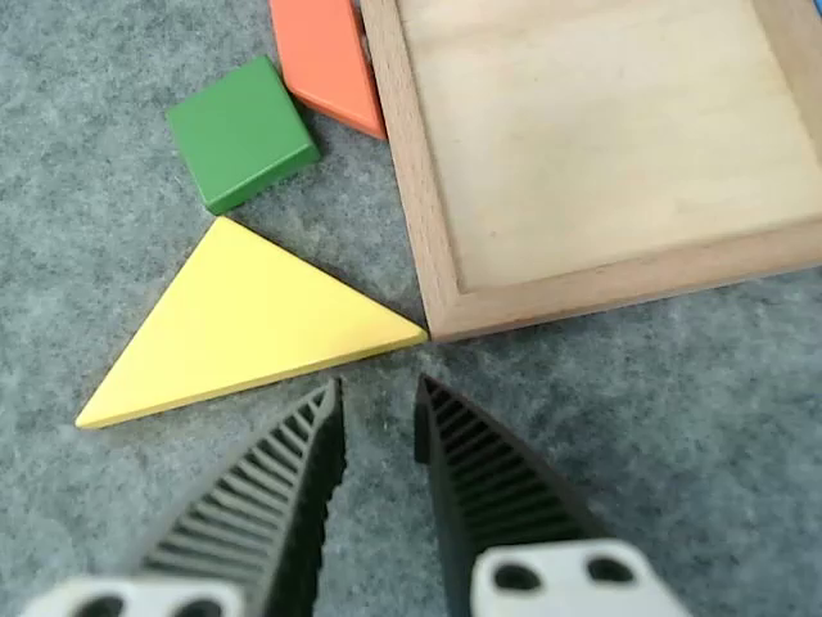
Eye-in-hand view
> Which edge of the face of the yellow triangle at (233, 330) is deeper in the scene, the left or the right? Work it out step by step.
Normal (right, down, forward): (-0.12, -0.23, -0.97)
Result: The left edge.
